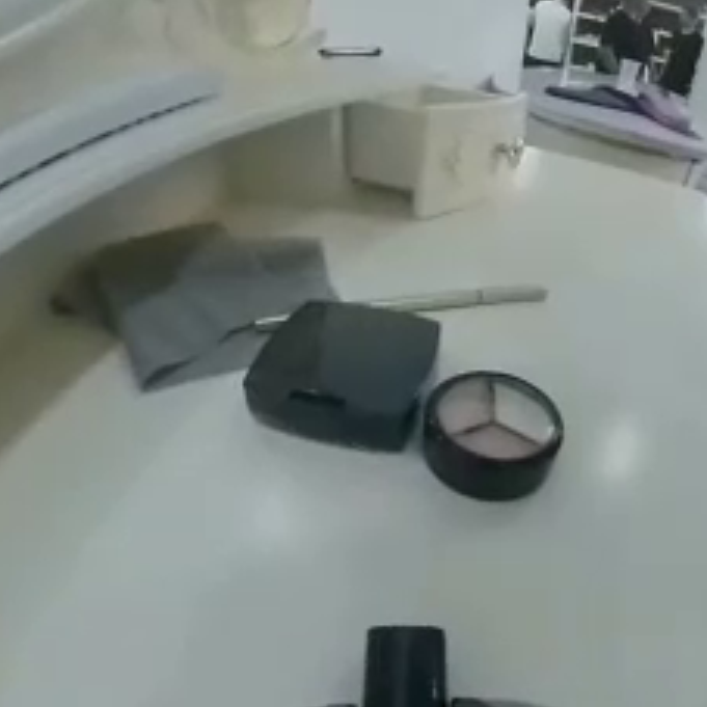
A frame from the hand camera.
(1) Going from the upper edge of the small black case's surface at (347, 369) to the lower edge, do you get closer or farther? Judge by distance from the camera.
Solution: closer
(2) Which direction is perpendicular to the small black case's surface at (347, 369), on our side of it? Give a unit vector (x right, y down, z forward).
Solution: x=-0.02, y=-0.79, z=-0.61
